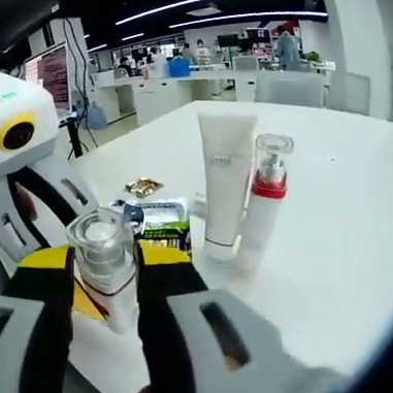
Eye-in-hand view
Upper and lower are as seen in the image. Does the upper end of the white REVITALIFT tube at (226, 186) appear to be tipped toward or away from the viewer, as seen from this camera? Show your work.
Ends: upper (226, 111); lower (217, 259)
Axis, lower to upper (right, down, forward): x=-0.01, y=-0.86, z=-0.52
Result: toward
